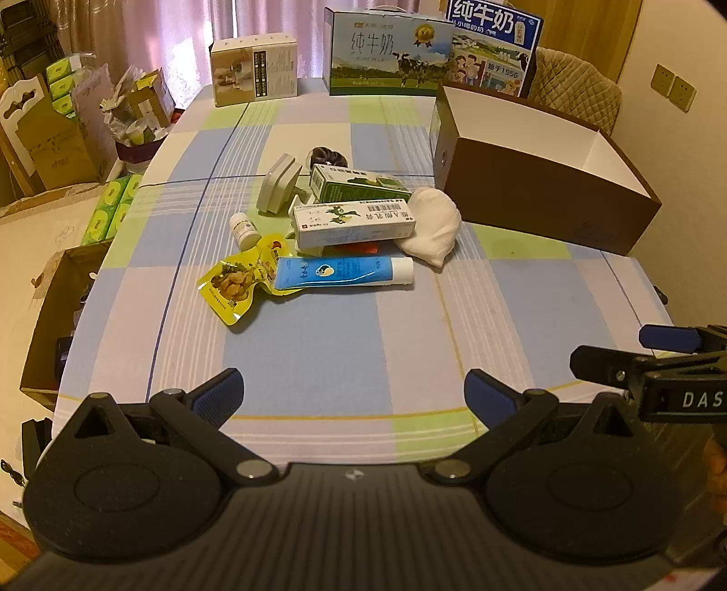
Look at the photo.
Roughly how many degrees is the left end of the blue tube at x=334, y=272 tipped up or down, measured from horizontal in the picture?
1° down
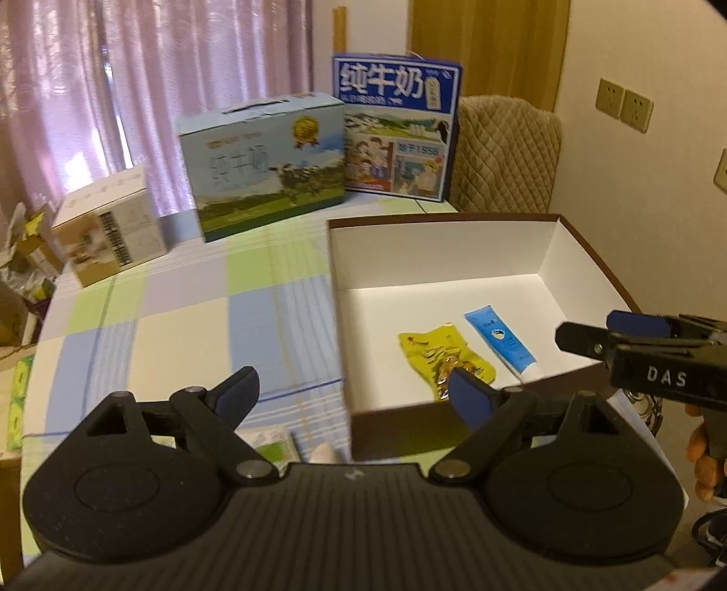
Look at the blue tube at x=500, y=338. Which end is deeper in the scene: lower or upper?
the upper end
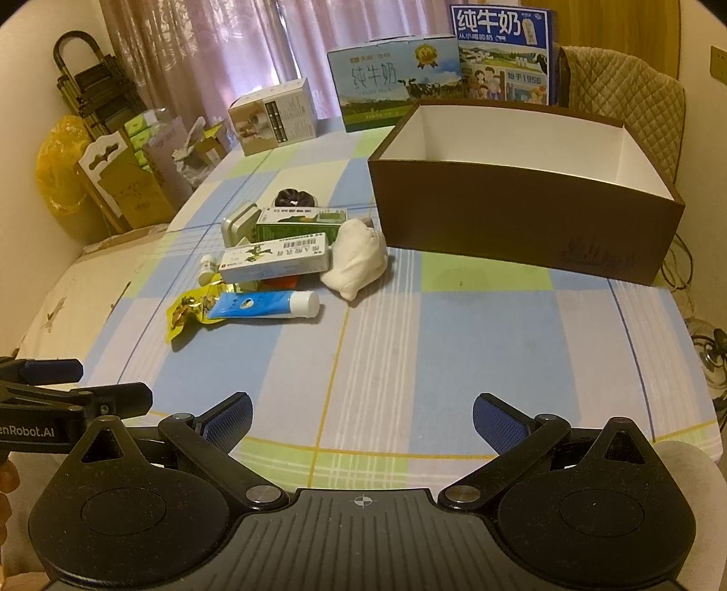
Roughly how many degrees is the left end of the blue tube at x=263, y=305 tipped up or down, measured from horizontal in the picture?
0°
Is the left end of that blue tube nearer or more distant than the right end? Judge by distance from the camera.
more distant
